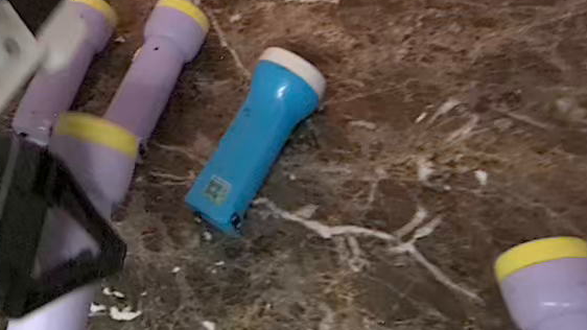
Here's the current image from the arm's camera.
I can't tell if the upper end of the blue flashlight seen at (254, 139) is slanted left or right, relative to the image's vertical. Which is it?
Right.
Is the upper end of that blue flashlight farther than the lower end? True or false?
True.
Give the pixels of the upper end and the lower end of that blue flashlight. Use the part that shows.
(302, 58) and (206, 221)
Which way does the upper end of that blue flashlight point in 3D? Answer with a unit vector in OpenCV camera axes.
[0.51, -0.83, 0.21]
